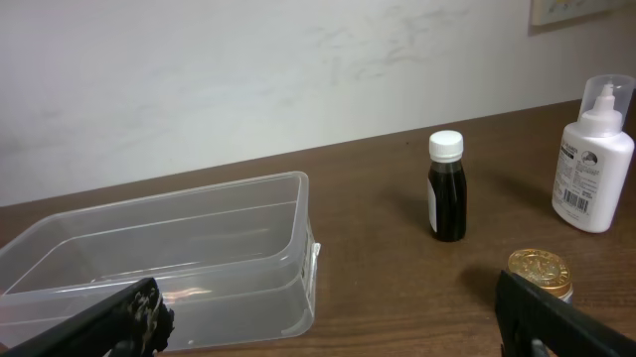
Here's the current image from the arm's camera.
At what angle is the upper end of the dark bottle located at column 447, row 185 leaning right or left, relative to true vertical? 1 degree left.
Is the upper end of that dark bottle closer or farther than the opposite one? Closer.
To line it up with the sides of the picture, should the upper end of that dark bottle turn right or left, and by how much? Turn it 2 degrees right.
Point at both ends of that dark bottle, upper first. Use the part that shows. column 445, row 130 and column 449, row 241
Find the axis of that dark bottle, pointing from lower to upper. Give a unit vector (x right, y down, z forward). [-0.19, -0.89, -0.41]
